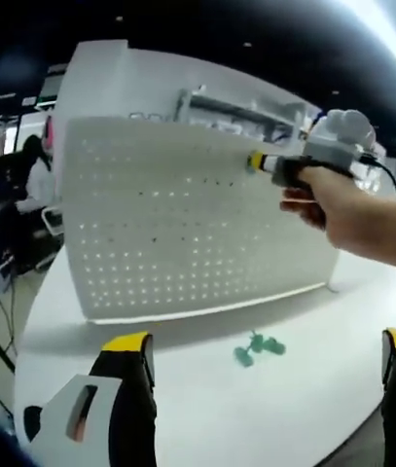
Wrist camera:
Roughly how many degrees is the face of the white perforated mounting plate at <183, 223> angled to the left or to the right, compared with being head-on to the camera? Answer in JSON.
{"direction": "right", "degrees": 13}
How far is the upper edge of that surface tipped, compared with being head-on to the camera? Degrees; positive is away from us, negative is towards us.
-19
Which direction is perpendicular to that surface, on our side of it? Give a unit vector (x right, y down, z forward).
(0.28, 0.36, -0.89)
